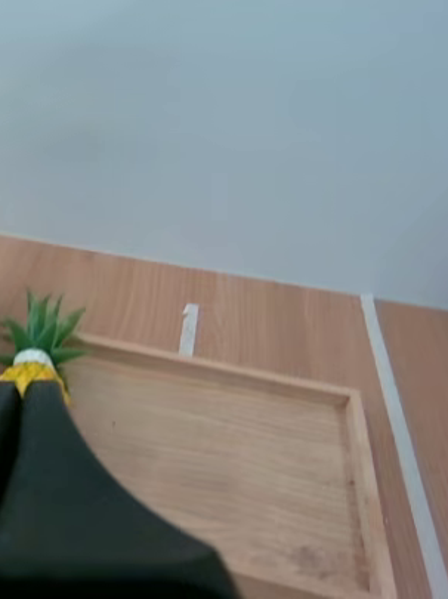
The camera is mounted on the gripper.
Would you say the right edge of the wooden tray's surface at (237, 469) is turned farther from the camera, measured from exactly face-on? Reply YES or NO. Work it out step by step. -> Normal (right, down, forward): [0.18, -0.76, -0.62]
Result: YES
